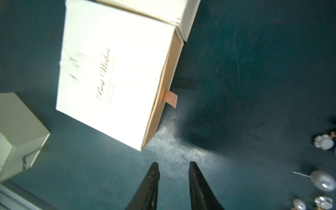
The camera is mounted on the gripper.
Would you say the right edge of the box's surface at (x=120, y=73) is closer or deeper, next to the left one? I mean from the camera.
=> closer
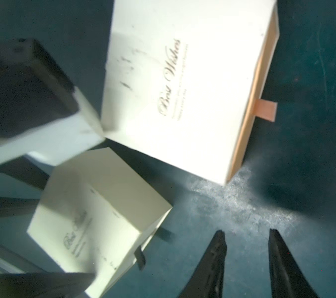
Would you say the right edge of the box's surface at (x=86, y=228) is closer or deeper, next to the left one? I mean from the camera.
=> closer
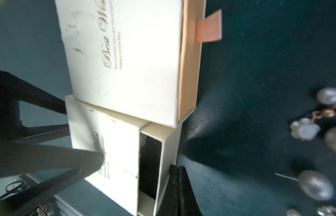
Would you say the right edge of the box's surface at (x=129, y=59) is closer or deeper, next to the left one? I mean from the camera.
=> closer
